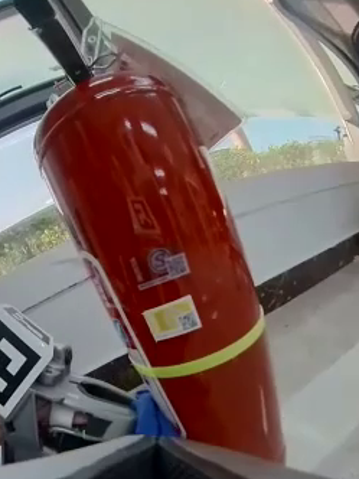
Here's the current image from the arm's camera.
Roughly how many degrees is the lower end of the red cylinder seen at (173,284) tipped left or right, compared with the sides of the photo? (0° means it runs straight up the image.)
right by 28°
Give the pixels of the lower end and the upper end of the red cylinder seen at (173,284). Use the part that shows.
(261,468) and (64,93)
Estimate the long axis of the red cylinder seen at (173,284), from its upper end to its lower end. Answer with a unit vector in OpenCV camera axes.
(0.46, 0.89, -0.04)
